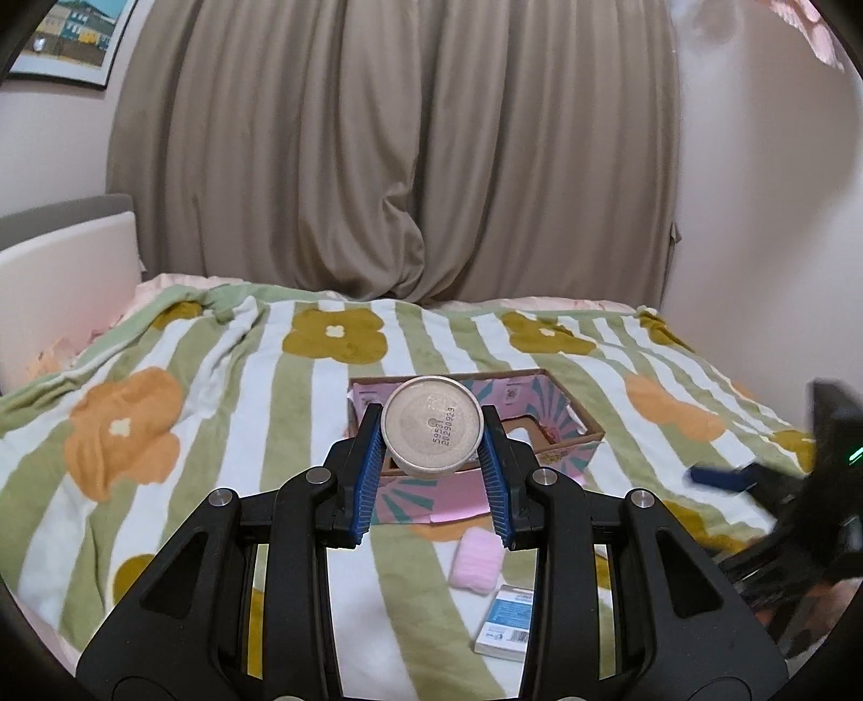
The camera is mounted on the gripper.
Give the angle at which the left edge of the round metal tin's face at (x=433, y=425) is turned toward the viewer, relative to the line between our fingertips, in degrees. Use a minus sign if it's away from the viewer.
0
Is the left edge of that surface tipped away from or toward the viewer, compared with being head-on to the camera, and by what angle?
Toward by 2 degrees
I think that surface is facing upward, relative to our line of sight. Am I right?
Yes
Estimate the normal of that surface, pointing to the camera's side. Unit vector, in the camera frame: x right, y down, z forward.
(0.02, -0.40, -0.91)
